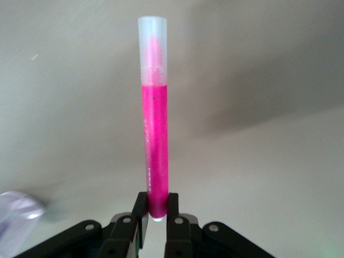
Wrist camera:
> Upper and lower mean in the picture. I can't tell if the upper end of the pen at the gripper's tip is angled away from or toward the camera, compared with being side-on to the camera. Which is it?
Toward the camera
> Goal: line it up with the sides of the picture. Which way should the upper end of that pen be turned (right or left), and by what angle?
Turn it 1 degree right
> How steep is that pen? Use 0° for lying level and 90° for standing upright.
15 degrees
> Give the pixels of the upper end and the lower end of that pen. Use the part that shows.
(x=153, y=16) and (x=157, y=221)
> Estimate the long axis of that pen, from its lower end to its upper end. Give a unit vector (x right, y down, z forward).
x=0.01, y=-0.94, z=-0.35
